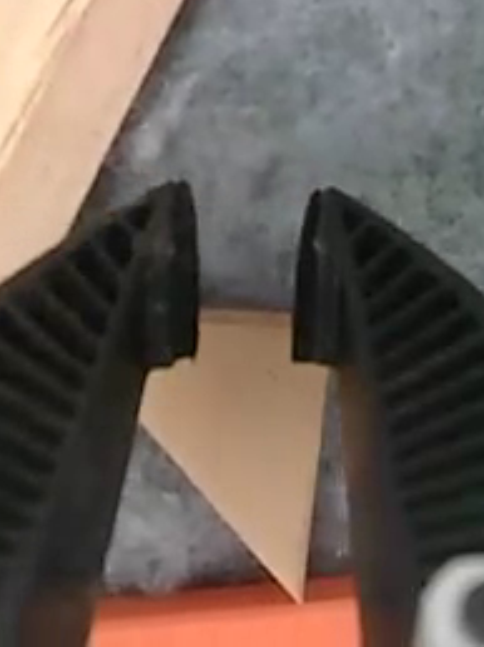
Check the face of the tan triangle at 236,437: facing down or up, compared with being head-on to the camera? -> Down.
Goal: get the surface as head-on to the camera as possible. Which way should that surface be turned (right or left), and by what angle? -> Turn it left by 3 degrees.
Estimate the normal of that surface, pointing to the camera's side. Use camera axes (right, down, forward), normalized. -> (0.06, 0.30, -0.95)
